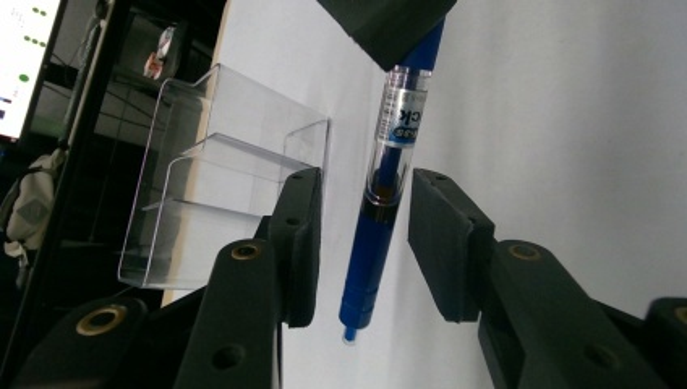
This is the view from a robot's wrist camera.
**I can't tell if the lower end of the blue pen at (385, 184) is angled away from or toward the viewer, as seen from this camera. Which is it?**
Away

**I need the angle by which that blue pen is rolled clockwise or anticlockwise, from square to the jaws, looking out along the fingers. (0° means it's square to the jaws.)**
Clockwise by 10 deg

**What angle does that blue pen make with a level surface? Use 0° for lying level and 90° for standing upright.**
20 deg

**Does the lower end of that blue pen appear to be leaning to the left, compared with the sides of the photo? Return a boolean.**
True

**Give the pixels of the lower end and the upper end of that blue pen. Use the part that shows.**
(348, 343) and (423, 18)

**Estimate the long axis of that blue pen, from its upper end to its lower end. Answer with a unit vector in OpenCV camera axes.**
(-0.17, 0.91, 0.39)

